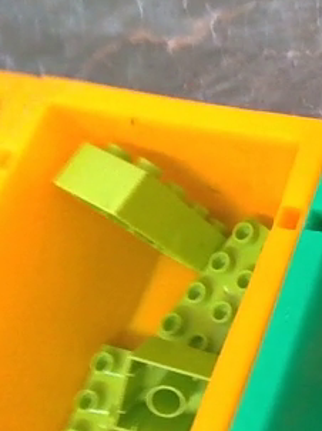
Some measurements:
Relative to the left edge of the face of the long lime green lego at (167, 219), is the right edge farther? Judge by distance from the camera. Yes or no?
Yes.
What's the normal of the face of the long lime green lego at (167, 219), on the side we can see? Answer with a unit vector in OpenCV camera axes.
(0.64, 0.36, -0.68)
